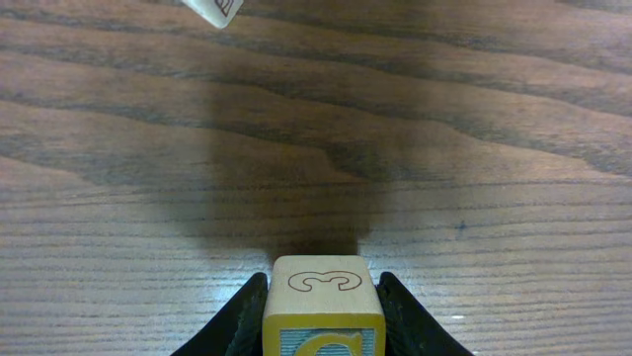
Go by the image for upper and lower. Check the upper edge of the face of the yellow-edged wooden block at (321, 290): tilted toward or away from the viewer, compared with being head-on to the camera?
away

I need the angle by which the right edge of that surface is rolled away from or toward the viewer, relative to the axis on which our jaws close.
0°

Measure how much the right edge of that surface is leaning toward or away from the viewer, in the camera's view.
away by 1°

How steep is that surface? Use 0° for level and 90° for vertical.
87°

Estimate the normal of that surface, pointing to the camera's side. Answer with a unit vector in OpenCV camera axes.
[0.01, -0.97, -0.23]

